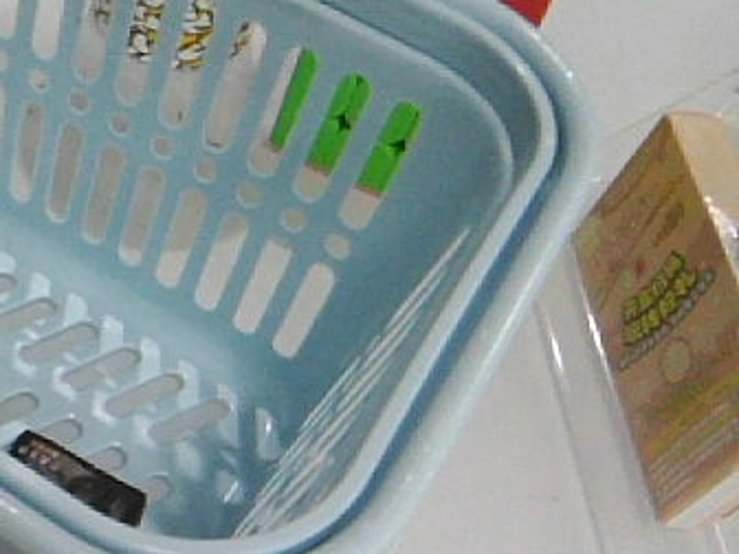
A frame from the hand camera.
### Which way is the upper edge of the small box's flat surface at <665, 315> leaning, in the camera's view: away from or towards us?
away from us

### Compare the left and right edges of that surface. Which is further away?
the left edge

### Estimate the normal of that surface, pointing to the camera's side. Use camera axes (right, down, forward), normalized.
x=-0.93, y=-0.11, z=-0.36

